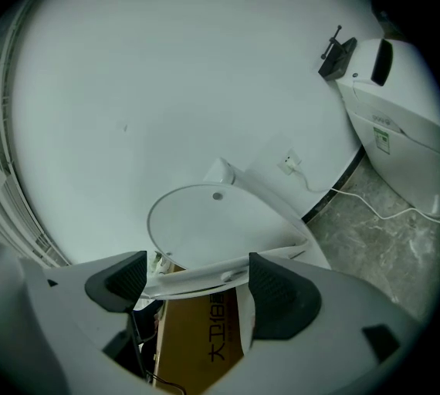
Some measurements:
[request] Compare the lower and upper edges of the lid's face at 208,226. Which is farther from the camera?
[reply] the lower edge
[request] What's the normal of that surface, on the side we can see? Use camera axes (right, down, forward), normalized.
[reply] (-0.01, 0.52, -0.85)
